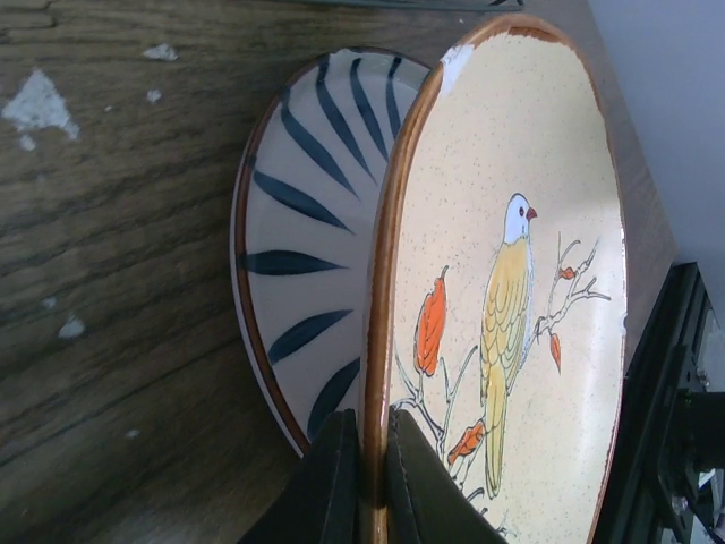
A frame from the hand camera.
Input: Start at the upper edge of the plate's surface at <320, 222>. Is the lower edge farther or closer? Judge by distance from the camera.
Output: closer
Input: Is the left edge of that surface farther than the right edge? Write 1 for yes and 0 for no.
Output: 0
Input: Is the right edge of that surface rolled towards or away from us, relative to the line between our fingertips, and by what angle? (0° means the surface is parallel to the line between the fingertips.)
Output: 39 degrees away from us
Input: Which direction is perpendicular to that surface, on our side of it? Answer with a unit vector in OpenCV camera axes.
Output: (0.62, -0.19, -0.76)
